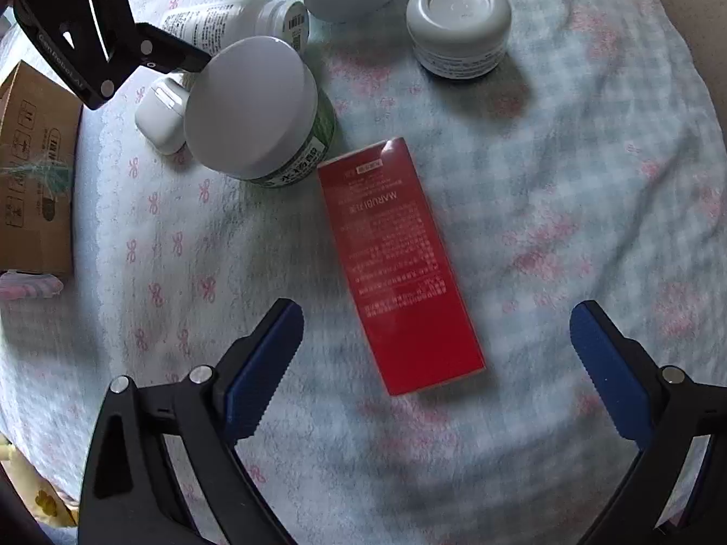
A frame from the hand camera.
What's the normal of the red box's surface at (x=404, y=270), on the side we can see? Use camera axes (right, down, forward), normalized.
[-0.23, -0.02, -0.97]
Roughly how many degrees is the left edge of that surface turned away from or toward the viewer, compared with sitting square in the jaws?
away by 2 degrees
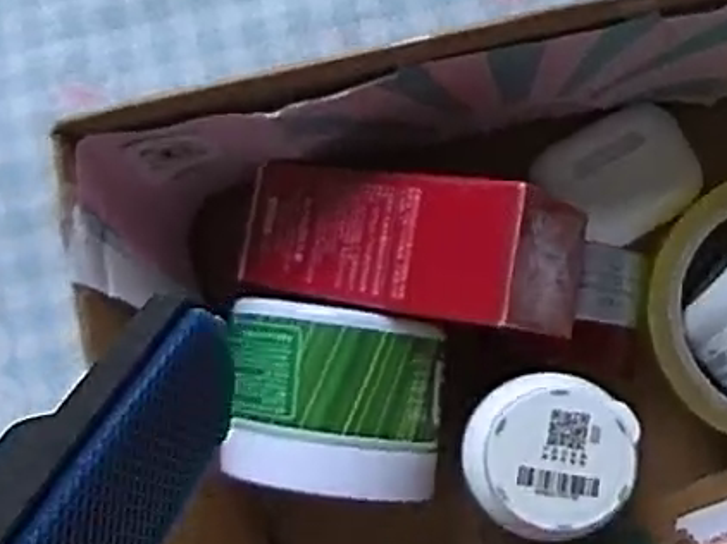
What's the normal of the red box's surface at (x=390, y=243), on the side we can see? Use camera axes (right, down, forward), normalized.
[-0.61, -0.15, -0.78]
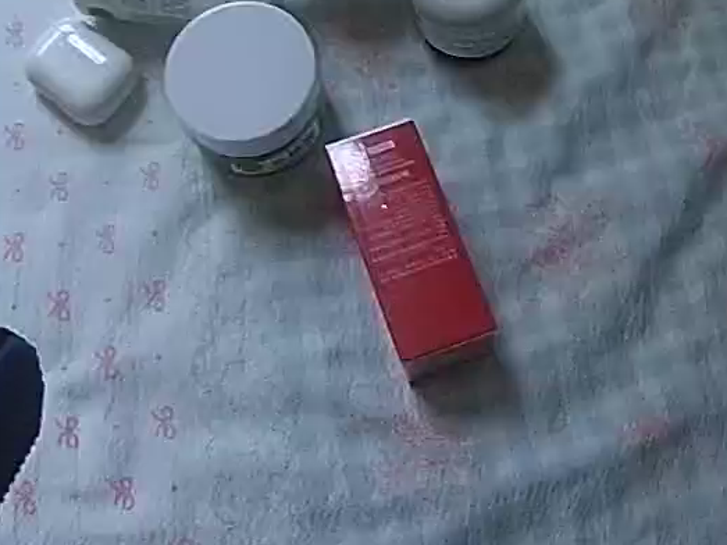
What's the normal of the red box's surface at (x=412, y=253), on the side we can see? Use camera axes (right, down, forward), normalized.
[-0.09, -0.29, -0.95]
